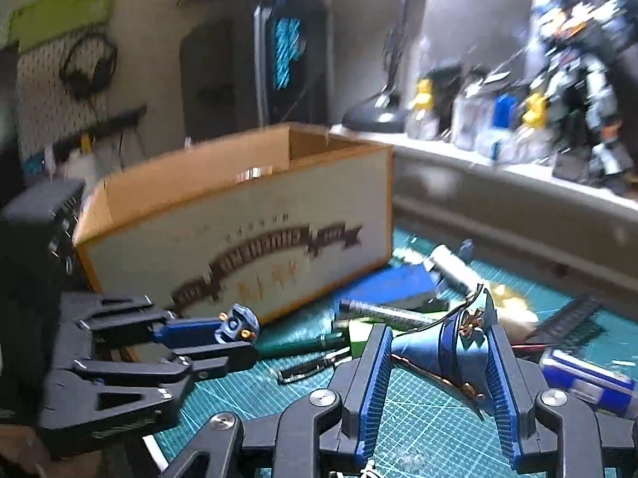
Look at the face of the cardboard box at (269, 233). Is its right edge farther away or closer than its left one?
farther away
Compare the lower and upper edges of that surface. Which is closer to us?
the upper edge
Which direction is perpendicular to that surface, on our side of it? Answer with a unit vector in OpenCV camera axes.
[0.52, 0.35, -0.78]
